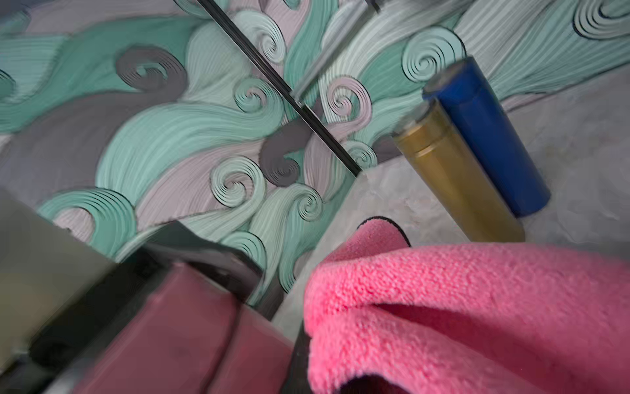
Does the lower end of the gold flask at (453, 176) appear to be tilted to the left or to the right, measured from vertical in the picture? To the right.
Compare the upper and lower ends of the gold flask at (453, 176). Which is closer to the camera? The upper end.
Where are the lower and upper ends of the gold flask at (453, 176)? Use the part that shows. (507, 248) and (407, 114)
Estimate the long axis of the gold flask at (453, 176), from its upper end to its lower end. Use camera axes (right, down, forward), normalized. x=0.71, y=0.65, z=0.26
